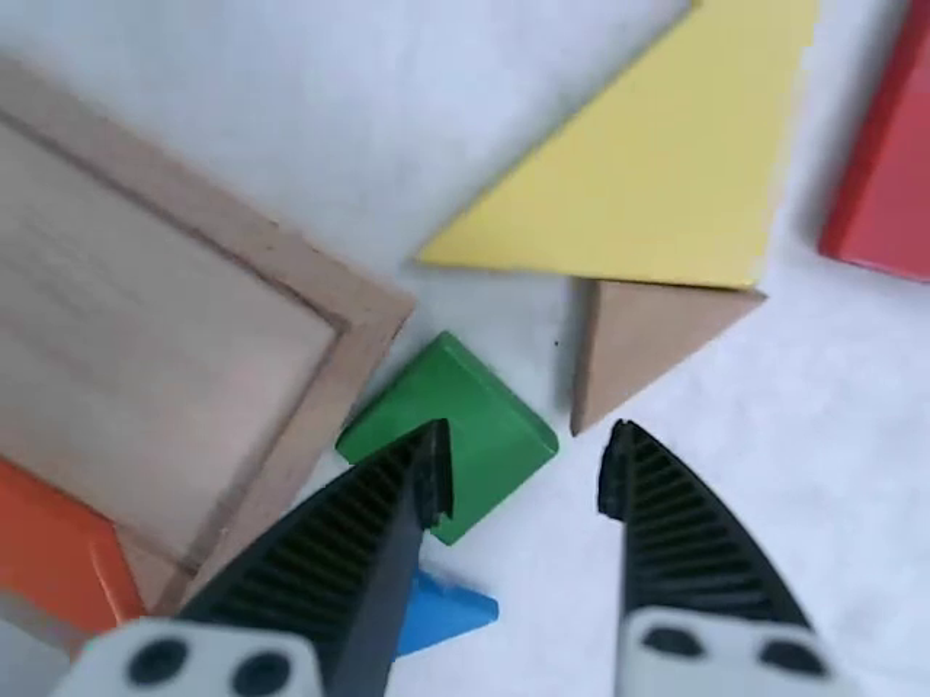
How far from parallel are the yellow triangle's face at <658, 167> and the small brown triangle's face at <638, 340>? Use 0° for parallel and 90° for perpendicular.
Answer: 4°
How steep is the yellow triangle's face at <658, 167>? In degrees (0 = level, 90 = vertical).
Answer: 1°
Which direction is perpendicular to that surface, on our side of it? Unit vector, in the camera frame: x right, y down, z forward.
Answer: (-0.05, 0.27, -0.96)
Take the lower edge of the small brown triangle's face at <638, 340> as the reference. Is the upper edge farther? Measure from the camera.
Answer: Nope
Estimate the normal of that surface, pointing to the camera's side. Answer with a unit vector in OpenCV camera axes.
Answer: (-0.03, 0.33, -0.94)
